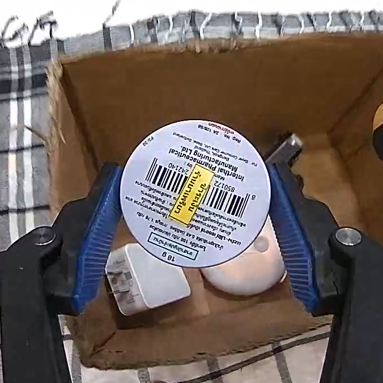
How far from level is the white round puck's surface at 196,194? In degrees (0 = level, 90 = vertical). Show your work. Normal (right, down, forward): [-0.03, -0.04, -1.00]
Up: [0.09, -0.32, -0.94]
Result: 18°
